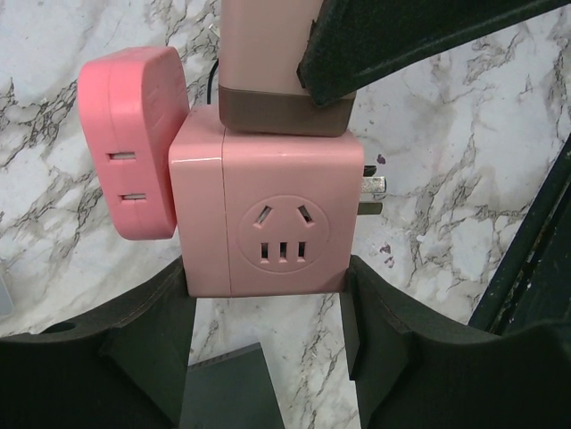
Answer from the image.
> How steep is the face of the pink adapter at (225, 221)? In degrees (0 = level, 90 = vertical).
39°.
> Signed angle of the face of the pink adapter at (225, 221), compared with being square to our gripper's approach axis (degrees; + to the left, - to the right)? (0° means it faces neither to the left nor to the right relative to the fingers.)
-6
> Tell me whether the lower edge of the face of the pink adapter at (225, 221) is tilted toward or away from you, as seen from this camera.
Away from me.
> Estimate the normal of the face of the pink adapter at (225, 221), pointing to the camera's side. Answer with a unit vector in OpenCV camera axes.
x=0.09, y=0.47, z=-0.88
